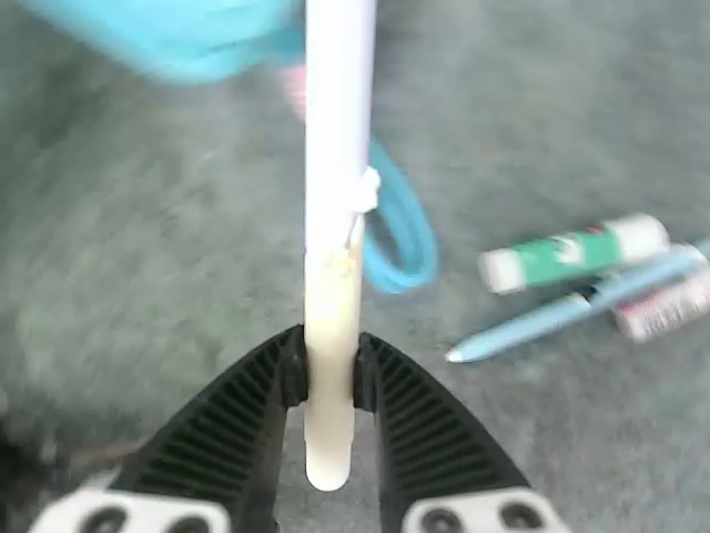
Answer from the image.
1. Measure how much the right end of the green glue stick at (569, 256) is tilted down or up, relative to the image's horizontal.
14 degrees up.
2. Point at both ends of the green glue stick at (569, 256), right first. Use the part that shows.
(666, 231) and (483, 278)
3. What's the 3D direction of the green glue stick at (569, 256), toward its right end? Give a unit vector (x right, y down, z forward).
(0.97, -0.24, 0.04)
